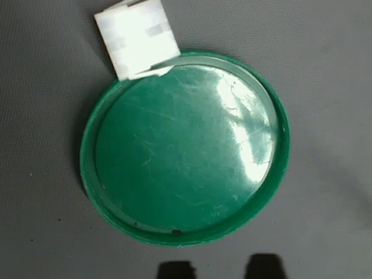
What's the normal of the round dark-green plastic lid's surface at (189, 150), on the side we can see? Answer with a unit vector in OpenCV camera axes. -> (0.16, 0.34, -0.92)
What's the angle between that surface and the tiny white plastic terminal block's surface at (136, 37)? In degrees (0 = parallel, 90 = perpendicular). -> 2°
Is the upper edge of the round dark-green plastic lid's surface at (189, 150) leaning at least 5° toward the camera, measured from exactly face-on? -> yes
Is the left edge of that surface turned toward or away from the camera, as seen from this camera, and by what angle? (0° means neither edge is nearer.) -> toward the camera by 11°
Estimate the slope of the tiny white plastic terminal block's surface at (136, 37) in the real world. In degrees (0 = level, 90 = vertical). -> 4°
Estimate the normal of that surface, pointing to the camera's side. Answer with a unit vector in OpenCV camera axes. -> (0.14, 0.33, -0.93)
